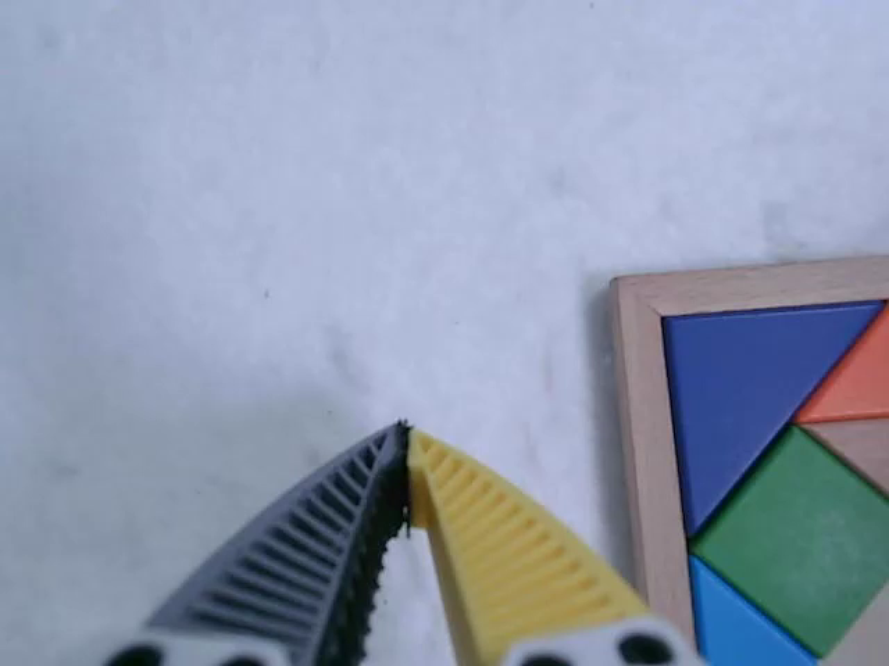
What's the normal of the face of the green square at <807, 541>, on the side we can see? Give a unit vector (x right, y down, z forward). x=-0.04, y=-0.07, z=-1.00
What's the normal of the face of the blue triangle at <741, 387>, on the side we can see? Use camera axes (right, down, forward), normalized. x=-0.07, y=-0.10, z=-0.99
